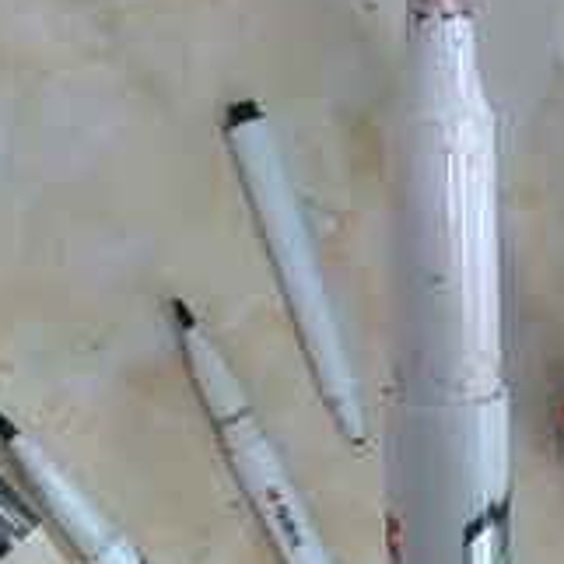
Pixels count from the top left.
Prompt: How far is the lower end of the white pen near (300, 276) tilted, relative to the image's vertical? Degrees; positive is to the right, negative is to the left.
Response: 20

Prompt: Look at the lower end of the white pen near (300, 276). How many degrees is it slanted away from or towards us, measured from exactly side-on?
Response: 2° towards.

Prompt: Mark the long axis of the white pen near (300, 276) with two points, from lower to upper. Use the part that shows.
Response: (359, 443) and (238, 102)

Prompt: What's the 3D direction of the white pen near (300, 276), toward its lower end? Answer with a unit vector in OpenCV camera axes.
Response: [0.33, 0.94, -0.04]

